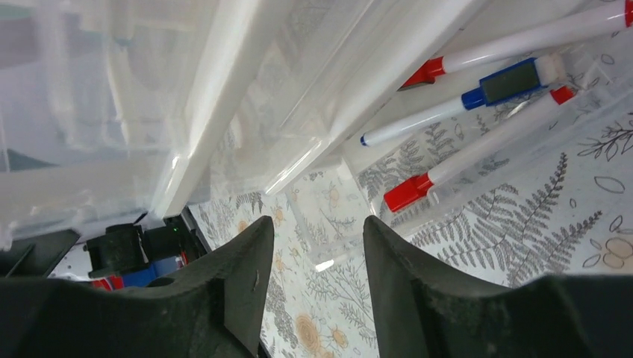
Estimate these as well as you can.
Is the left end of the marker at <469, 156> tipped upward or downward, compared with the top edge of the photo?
downward
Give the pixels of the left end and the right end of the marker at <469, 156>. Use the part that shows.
<387, 205> and <573, 93>
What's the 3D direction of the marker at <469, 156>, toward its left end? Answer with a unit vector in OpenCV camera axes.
[-0.71, 0.53, 0.47]
